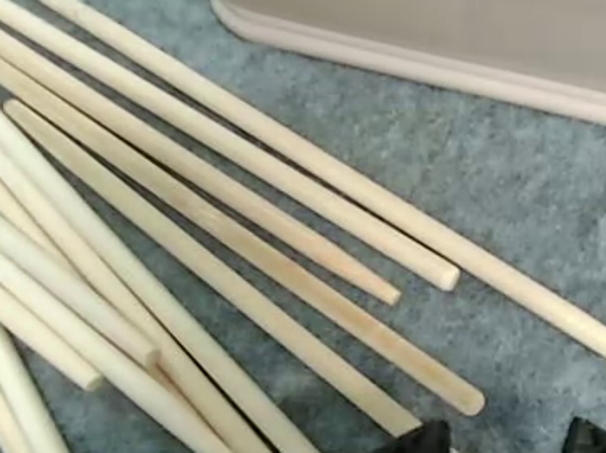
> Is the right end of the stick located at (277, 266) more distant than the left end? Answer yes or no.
No.
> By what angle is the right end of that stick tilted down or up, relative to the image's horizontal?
Down by 35 degrees.
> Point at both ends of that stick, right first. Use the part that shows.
(480, 409) and (30, 91)
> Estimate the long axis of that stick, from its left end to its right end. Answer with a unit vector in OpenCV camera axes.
x=0.73, y=0.51, z=-0.45
